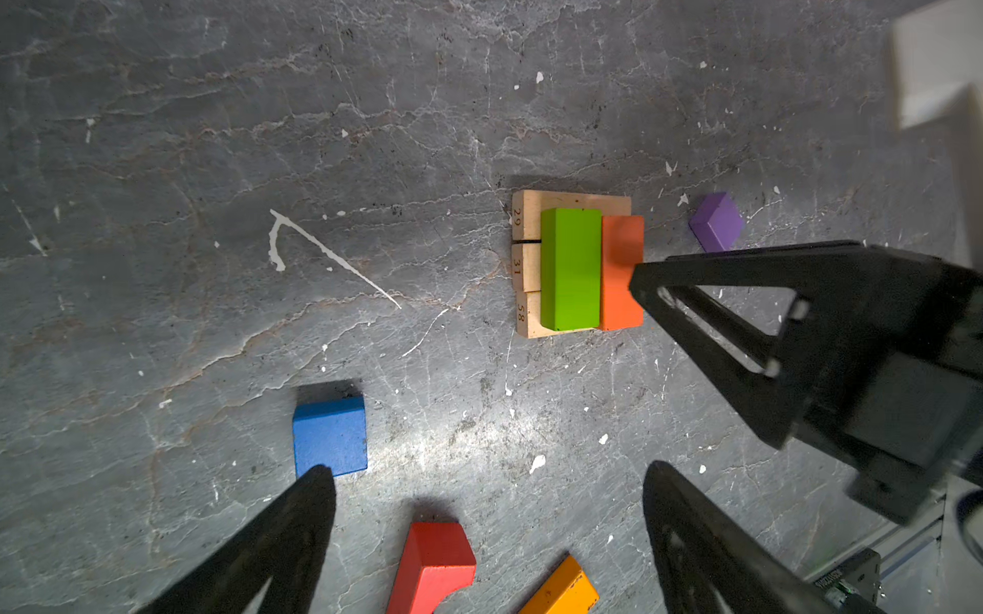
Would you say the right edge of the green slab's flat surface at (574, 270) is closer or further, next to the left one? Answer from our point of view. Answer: Further.
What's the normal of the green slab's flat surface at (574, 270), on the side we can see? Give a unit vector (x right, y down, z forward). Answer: [0.38, 0.12, -0.92]
